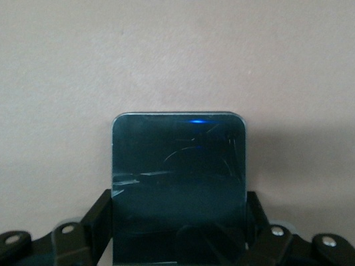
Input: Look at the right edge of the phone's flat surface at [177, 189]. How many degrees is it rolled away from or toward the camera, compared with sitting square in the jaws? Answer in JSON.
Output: {"direction": "none", "degrees": 0}
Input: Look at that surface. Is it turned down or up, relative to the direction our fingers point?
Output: Up
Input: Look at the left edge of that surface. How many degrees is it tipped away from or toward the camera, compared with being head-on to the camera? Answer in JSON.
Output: {"direction": "away", "degrees": 5}
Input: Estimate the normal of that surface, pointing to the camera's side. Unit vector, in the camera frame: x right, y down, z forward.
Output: x=-0.08, y=0.05, z=-1.00
